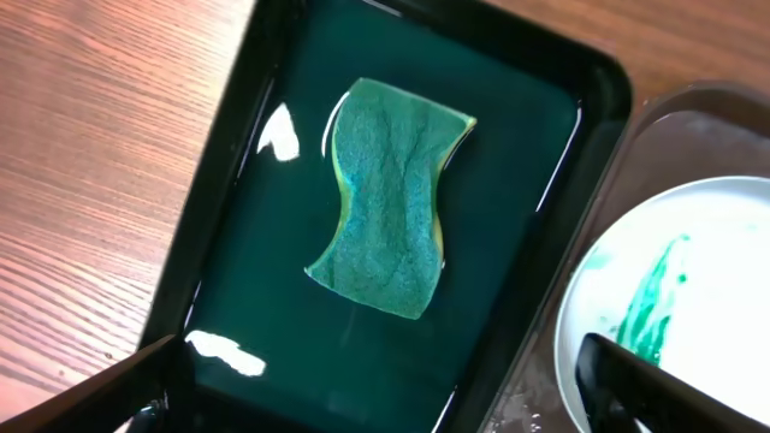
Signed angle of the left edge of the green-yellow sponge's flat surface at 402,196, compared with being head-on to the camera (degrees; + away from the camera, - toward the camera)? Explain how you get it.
Normal (right, down, forward): x=0.02, y=0.13, z=-0.99
Result: -4
